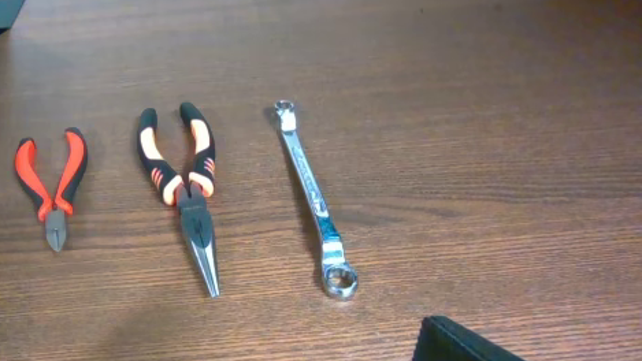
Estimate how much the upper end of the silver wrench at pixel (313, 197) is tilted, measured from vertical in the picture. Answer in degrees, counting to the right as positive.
-20

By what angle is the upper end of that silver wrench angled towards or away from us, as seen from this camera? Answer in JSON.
{"direction": "away", "degrees": 41}

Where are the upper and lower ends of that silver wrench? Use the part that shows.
(277, 101) and (350, 298)

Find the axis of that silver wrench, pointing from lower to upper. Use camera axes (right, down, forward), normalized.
(-0.28, -0.71, 0.65)

